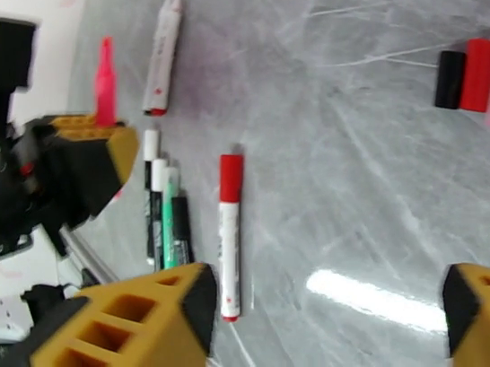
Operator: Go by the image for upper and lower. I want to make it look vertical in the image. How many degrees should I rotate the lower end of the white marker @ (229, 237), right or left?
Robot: 0°
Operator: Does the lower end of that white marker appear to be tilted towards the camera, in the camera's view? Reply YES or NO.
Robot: NO
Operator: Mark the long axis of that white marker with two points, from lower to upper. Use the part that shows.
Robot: (231, 321) and (231, 151)
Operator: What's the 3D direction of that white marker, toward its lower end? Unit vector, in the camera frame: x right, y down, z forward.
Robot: x=-0.05, y=0.99, z=0.10
